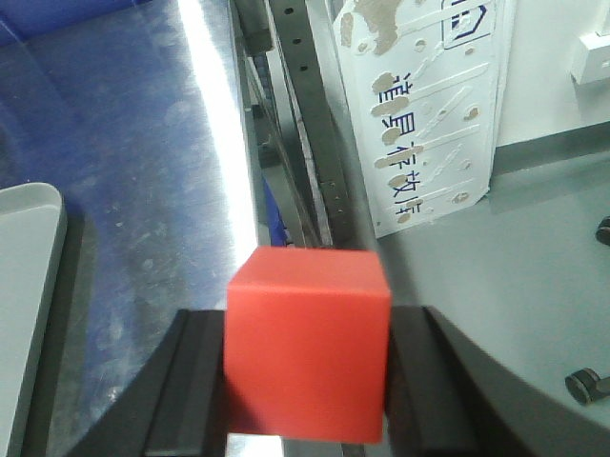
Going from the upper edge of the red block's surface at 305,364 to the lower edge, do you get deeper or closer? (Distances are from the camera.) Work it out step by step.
Normal (right, down, forward): (-0.03, 0.21, -0.98)
Result: Deeper
